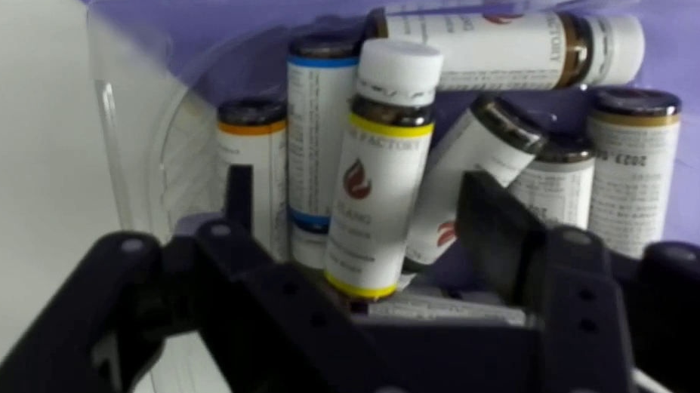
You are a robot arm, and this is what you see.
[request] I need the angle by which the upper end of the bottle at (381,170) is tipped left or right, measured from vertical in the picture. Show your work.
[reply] Ends: upper (407,41); lower (355,299)
Result: 12° right.
